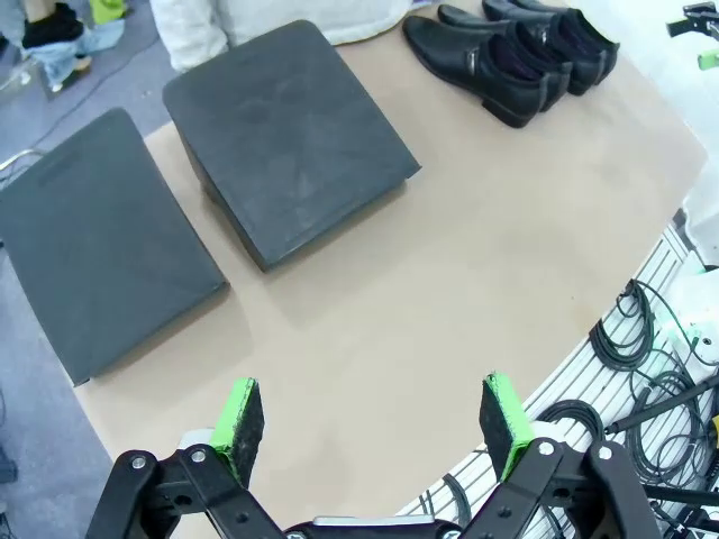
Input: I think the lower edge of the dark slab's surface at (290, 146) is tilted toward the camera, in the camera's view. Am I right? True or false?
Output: true
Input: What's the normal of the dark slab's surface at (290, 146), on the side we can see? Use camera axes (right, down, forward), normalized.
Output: [0.25, -0.08, -0.96]
